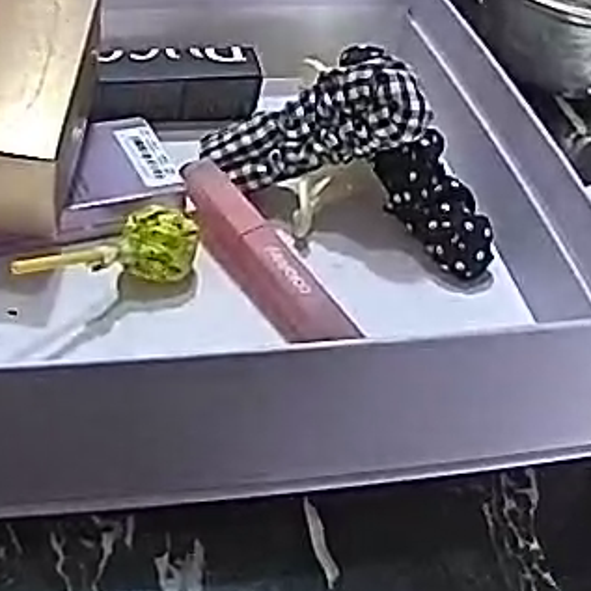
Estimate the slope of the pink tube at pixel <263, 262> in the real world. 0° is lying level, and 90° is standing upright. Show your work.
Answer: Ends: upper <184, 169>; lower <342, 355>
Axis, lower to upper (right, down, forward): [-0.56, -0.66, 0.51]
Up: [0.13, -0.73, -0.67]
Result: 4°
